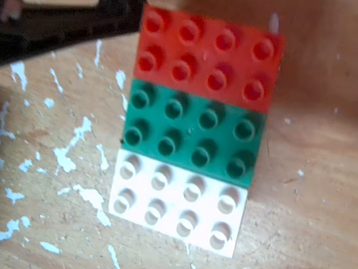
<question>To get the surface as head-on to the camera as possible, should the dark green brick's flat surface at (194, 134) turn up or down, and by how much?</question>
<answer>turn it 11° up</answer>
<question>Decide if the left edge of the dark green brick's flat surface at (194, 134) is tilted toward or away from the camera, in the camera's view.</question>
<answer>away</answer>
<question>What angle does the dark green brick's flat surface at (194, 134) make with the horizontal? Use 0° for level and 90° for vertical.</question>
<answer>1°</answer>
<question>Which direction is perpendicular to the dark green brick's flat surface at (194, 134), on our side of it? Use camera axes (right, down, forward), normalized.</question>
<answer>x=-0.30, y=0.19, z=-0.93</answer>
